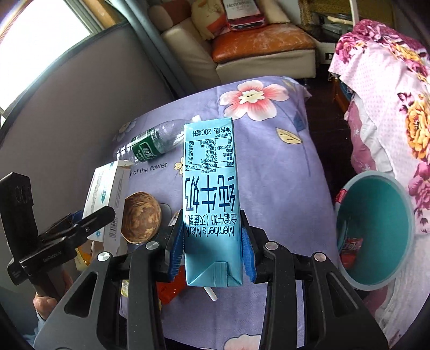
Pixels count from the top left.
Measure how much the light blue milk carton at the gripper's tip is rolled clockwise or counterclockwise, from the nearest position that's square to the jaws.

CCW by 3 degrees

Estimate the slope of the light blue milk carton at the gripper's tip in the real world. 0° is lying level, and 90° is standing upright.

13 degrees

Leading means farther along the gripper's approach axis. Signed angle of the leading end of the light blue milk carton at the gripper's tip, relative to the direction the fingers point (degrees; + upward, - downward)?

59

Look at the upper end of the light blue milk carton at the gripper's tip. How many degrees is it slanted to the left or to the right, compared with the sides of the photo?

left by 3 degrees

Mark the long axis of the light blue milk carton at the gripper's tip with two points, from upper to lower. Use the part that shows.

<206, 118> and <214, 287>

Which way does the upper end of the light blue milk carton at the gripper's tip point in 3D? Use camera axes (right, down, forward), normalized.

(-0.05, -0.96, 0.27)

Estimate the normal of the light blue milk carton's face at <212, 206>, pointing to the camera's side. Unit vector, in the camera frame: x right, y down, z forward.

(-0.16, -0.26, -0.95)

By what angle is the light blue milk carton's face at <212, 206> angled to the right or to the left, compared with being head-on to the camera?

left by 10 degrees

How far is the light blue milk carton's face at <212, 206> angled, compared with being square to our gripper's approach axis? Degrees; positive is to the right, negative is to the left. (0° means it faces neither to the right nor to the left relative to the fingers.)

-12

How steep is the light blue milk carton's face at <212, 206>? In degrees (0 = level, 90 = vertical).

17 degrees

